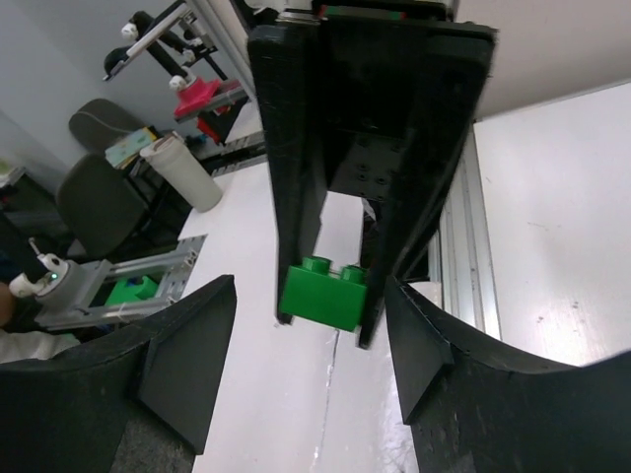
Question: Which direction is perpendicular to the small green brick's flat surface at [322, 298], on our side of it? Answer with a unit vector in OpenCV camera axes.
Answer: (-0.21, 0.03, -0.98)

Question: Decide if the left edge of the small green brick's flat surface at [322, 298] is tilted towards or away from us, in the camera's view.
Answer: away

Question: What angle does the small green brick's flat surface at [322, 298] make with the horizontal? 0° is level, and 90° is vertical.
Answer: 44 deg

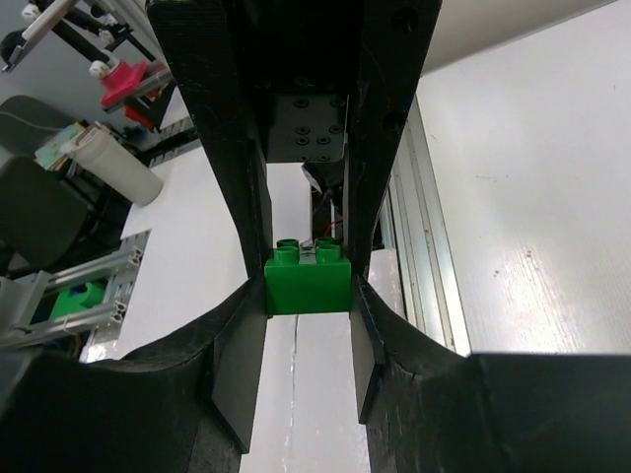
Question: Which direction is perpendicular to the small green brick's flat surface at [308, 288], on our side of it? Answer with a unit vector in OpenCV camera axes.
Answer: (0.06, 0.22, -0.97)

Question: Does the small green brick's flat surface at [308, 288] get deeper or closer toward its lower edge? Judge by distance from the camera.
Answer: deeper

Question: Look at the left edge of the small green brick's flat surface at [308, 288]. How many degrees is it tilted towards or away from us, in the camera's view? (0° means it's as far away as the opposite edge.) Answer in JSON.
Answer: {"direction": "towards", "degrees": 2}

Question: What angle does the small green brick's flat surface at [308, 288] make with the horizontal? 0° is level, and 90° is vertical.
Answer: 55 deg

